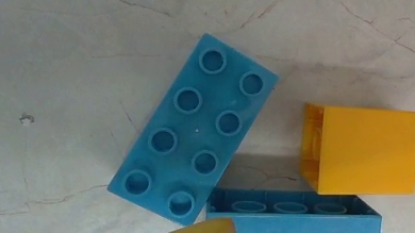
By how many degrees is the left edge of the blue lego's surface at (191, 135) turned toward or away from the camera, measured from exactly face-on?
0 degrees
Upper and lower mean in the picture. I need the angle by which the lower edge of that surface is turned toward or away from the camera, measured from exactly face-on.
6 degrees away
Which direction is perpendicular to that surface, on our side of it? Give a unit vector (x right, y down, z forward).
x=0.04, y=0.06, z=-1.00
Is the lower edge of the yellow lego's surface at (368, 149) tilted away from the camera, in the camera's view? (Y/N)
Y
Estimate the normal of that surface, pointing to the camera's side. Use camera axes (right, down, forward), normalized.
x=-0.01, y=0.08, z=-1.00
